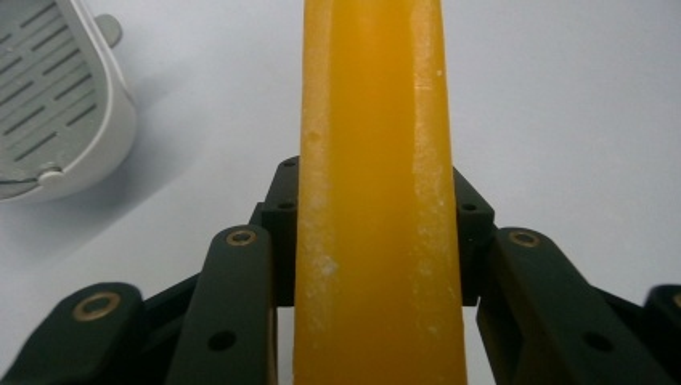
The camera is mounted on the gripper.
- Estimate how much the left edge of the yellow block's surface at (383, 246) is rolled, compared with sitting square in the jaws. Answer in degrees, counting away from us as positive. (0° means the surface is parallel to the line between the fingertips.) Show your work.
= Normal (right, down, forward): (-0.01, -0.22, -0.97)
Line between the fingertips: (1.00, 0.00, 0.00)
Result: 1
